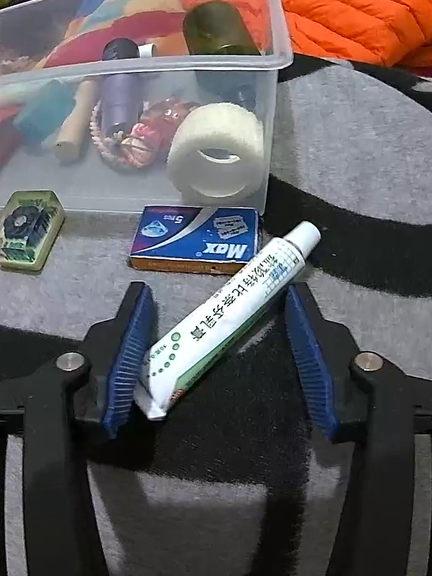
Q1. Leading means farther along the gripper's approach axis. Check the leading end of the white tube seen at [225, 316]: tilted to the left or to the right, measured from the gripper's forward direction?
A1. Right

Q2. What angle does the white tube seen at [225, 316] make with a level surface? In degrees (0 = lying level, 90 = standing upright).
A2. 2°

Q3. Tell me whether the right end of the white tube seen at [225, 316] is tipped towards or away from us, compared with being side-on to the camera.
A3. Away

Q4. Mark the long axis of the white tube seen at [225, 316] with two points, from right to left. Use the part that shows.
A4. [313, 225] and [132, 402]

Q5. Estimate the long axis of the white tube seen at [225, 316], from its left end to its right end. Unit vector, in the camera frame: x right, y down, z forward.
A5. x=0.70, y=-0.66, z=0.28

